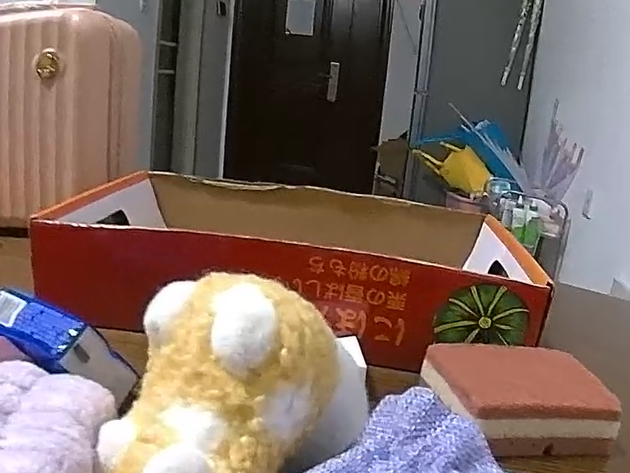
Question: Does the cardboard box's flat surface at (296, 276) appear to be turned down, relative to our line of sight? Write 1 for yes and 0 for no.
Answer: 1

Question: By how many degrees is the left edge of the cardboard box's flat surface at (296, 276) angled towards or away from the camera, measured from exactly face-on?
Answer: away by 7 degrees

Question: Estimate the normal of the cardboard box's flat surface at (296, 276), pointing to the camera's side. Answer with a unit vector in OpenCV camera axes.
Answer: x=-0.09, y=0.26, z=-0.96

